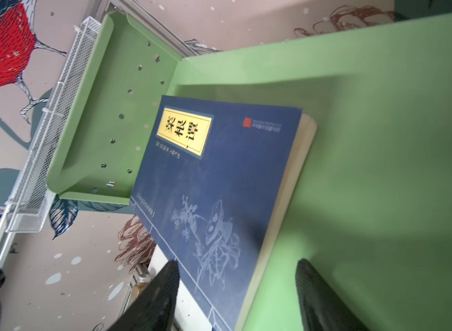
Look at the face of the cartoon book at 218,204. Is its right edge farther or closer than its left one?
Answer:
Closer
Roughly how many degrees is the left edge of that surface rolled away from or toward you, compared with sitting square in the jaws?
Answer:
40 deg away from me
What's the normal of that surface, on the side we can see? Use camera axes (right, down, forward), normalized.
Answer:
[-0.68, -0.18, -0.71]
